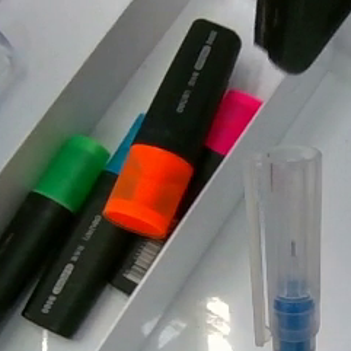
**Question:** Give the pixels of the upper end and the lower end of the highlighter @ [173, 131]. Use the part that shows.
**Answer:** [223, 25] and [128, 230]

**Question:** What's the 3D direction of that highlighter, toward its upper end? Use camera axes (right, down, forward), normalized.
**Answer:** (0.39, -0.80, 0.45)

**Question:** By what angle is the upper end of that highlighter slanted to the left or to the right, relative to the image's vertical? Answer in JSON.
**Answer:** {"direction": "right", "degrees": 25}

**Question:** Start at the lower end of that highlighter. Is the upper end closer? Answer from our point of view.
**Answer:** no

